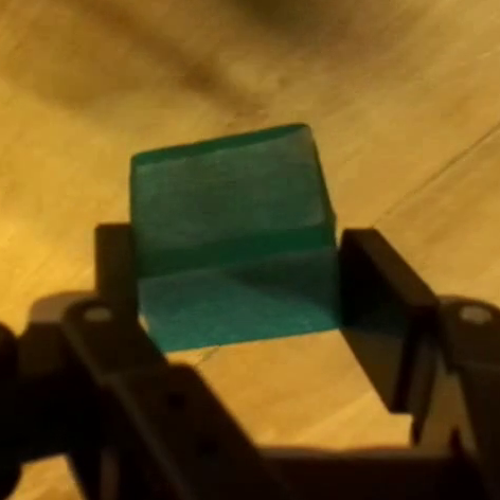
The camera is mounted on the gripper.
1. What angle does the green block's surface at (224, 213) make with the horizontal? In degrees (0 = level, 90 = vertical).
75°
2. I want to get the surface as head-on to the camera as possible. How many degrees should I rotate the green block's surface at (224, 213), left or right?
Turn it 7° right
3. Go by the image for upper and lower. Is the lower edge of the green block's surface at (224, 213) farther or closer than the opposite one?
Closer
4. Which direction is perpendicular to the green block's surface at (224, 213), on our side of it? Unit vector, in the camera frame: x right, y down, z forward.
x=-0.07, y=-0.50, z=-0.86
